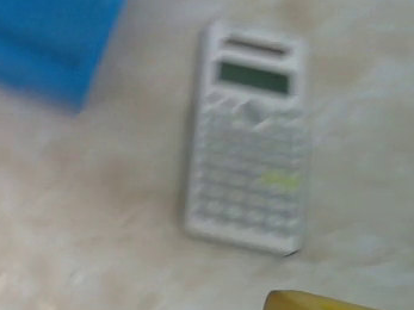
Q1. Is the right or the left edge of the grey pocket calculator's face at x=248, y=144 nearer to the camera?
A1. Left.

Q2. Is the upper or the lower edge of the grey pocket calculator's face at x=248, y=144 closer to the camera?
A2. Lower.

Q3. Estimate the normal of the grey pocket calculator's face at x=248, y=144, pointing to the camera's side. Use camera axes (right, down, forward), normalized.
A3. x=0.36, y=-0.29, z=-0.89

